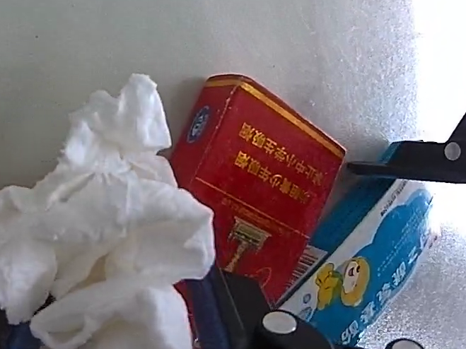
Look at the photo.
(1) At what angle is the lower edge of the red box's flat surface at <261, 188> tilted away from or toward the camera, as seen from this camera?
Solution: Away from the camera by 13 degrees
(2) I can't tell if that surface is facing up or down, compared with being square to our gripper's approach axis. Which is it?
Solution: Up
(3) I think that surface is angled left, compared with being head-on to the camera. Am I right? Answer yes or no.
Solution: No
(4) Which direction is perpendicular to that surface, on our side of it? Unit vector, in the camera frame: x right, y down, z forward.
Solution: x=0.51, y=0.15, z=-0.85
